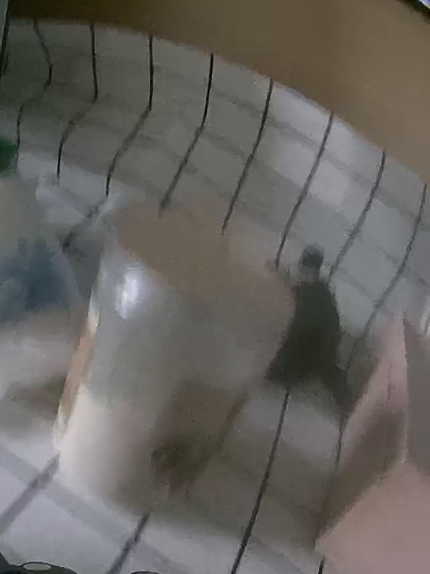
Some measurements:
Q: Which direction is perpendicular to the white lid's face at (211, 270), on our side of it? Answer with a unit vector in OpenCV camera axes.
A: [0.36, -0.83, -0.43]
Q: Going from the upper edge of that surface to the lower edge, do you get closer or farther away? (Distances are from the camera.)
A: Closer.
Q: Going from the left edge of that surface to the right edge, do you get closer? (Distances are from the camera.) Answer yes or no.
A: No.
